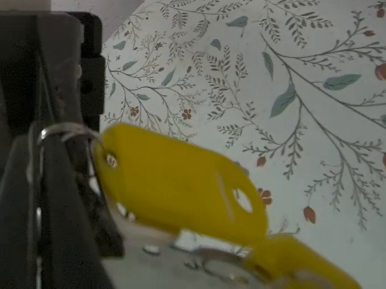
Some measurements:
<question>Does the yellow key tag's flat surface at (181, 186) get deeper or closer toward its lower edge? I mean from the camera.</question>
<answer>Closer</answer>
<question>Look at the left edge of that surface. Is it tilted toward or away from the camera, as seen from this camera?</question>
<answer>Toward</answer>
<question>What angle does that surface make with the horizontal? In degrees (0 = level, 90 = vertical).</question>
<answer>64 deg</answer>
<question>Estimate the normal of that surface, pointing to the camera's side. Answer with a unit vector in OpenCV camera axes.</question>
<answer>[0.52, -0.53, -0.67]</answer>
